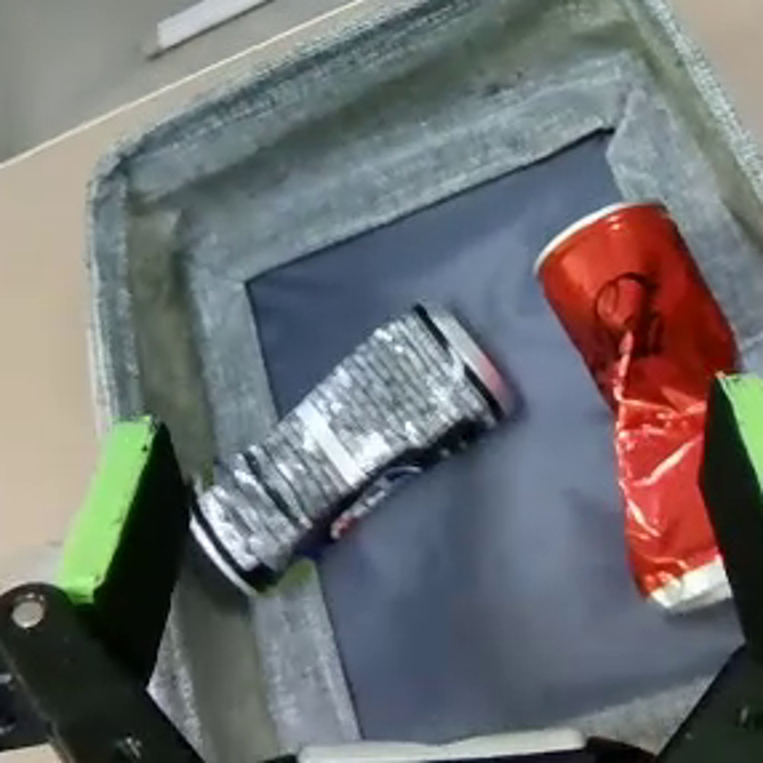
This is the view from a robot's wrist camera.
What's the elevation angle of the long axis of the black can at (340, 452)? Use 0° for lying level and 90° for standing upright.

6°.

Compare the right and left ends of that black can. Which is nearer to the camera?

The right end.

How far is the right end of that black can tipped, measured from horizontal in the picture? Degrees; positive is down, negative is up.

-39

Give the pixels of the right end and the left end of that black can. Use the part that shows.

(475, 341) and (202, 561)

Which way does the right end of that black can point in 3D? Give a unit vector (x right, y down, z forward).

x=0.76, y=-0.63, z=-0.15

